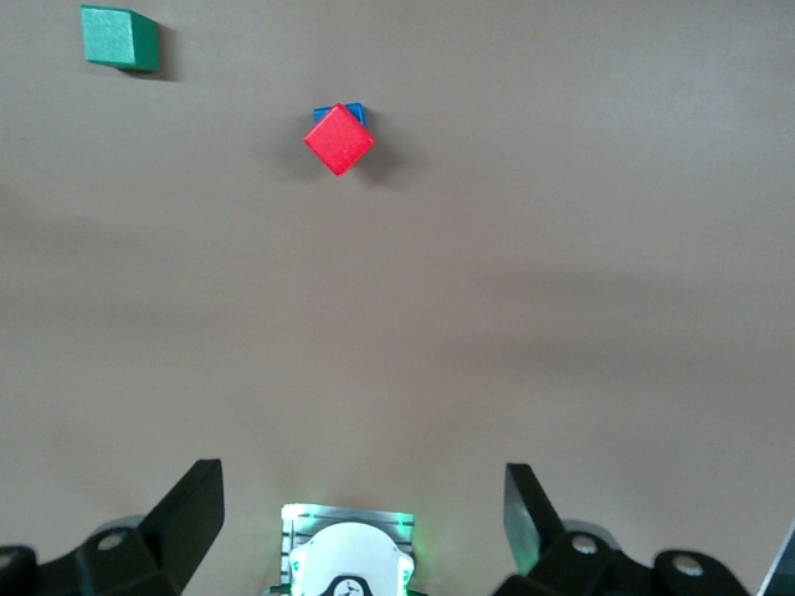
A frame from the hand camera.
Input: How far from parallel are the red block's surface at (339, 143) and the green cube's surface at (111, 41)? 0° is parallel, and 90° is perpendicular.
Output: 2°
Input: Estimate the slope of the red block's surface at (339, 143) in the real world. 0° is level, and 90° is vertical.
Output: 3°
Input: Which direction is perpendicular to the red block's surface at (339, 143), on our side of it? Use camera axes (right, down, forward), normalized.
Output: [0.03, 0.34, -0.94]
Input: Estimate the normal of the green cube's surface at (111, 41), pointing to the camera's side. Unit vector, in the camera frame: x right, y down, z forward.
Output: [0.01, 0.31, -0.95]
